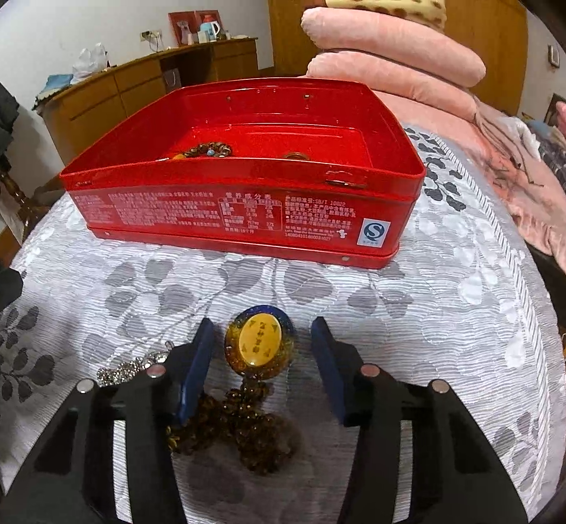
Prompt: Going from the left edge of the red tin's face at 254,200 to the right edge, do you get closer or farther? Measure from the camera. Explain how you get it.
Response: Normal (right, down, forward): [-0.15, 0.77, -0.62]
Result: closer

